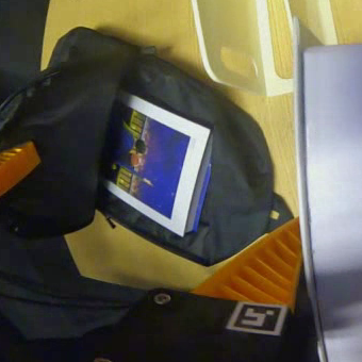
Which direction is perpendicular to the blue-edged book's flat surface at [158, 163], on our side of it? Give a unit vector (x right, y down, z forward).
(-0.58, 0.21, -0.78)

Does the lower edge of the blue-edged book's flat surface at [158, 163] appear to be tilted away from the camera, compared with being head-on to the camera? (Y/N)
Y

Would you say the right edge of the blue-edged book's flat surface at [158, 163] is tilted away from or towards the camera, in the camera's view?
Towards.

